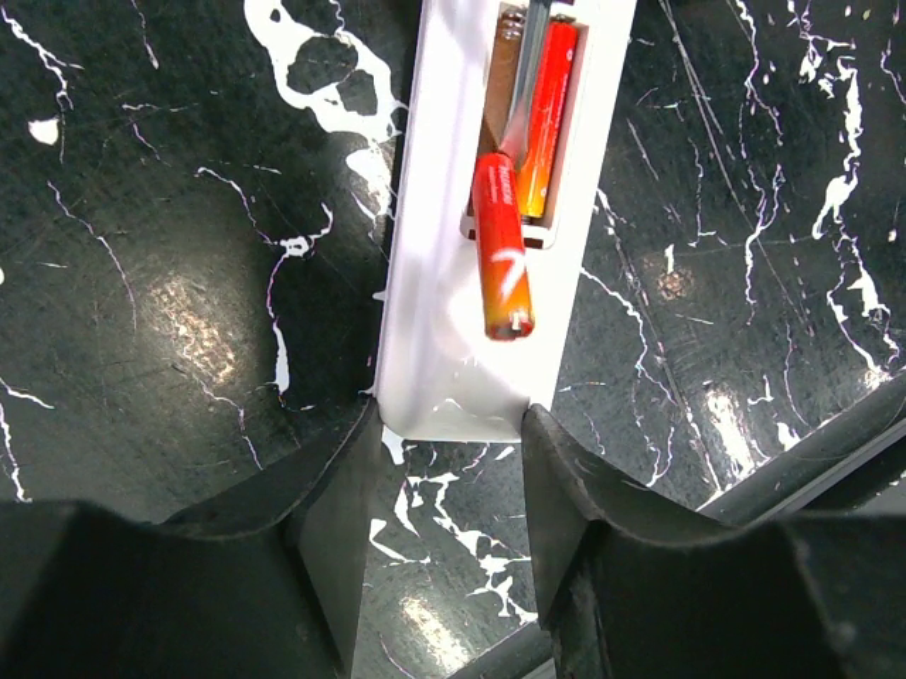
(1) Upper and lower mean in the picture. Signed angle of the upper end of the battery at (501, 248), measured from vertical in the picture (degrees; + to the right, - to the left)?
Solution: -8
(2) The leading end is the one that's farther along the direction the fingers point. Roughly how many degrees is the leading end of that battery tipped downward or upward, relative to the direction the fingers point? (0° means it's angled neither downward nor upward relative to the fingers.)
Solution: up by 13°
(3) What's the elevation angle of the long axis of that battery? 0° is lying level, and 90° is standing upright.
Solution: 43°
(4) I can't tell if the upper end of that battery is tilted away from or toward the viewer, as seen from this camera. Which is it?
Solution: away
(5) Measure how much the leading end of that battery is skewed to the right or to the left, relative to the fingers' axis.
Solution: left by 5°
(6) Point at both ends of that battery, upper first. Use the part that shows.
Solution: (488, 152) and (513, 339)
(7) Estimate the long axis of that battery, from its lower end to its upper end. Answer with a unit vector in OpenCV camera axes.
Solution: [-0.07, -0.88, 0.47]
